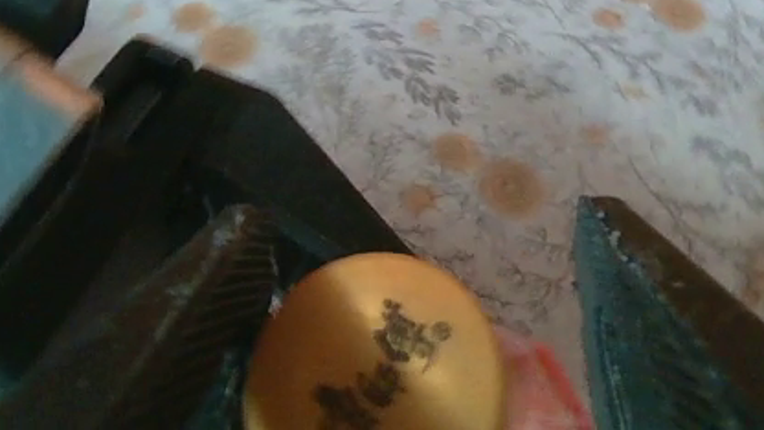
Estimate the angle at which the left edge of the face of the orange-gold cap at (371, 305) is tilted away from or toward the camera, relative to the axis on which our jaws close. Away from the camera by 3°
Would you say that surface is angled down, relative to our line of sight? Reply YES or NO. NO
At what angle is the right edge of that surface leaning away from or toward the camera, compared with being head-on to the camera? Toward the camera by 7°
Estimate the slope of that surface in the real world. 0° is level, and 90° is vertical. 10°
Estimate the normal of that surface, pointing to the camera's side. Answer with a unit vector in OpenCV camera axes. [-0.10, -0.35, -0.93]
